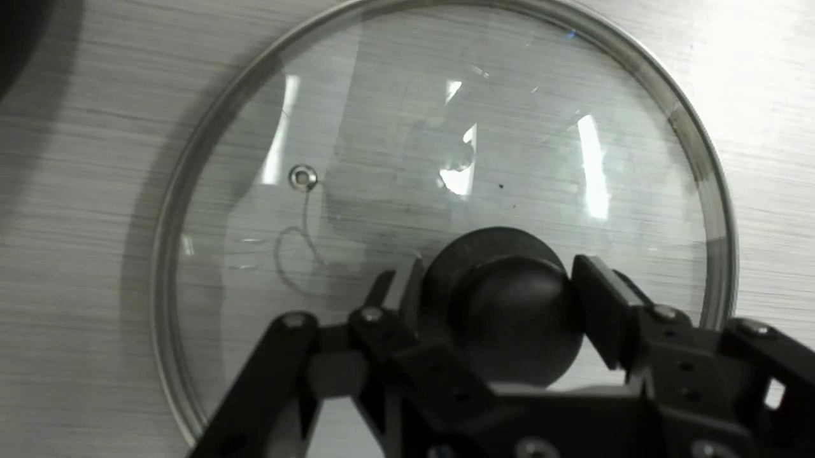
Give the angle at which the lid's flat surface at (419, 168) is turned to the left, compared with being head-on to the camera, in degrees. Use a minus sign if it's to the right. -11
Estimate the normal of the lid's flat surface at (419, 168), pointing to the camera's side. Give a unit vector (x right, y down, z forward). x=0.16, y=0.11, z=-0.98
